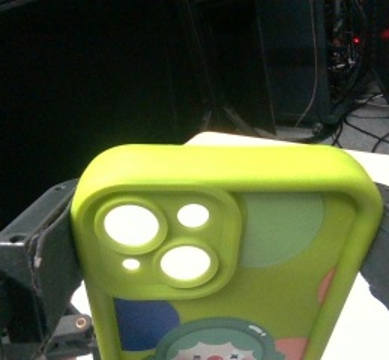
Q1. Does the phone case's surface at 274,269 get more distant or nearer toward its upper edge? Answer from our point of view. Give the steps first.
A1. Normal (right, down, forward): x=0.07, y=0.45, z=-0.89
Result: Nearer

